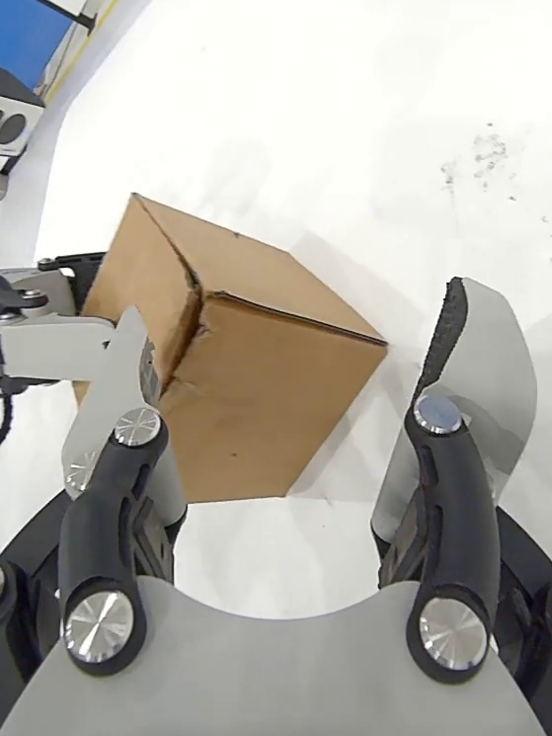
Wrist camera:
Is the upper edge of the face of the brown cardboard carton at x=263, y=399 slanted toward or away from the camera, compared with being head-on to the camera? Toward the camera.
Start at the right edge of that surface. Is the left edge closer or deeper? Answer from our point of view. Closer.
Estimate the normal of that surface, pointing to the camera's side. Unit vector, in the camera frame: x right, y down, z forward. (0.39, 0.62, -0.69)
